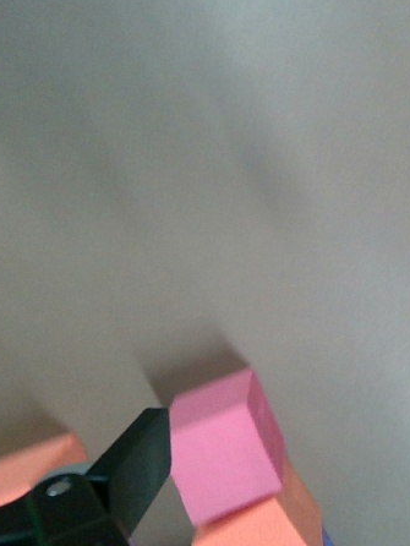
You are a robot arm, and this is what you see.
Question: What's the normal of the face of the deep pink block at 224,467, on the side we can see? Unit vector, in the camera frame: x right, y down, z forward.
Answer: (-0.21, 0.11, -0.97)

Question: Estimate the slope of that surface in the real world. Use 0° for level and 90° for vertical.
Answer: 3°.

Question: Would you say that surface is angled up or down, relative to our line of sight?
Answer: Down.

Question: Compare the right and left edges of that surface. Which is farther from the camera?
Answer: The left edge.

